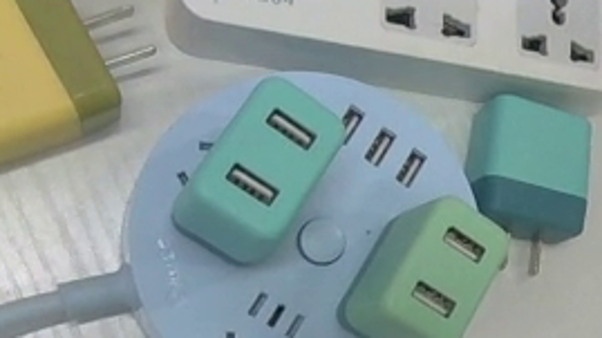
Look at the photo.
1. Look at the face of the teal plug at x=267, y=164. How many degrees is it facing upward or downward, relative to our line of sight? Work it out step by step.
Normal (right, down, forward): x=0.20, y=-0.24, z=-0.95
Result: 14° upward
